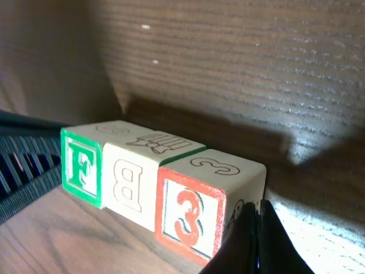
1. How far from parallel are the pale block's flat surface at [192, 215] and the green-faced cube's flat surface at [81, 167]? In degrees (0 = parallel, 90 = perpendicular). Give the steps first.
Normal (right, down, forward): (-0.64, 0.12, -0.76)
Other normal: (-0.65, 0.15, -0.74)
Result: 2°.
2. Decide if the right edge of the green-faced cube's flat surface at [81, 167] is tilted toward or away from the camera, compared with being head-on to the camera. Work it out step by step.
Normal (right, down, forward): (-0.65, 0.15, -0.74)
Result: Toward.
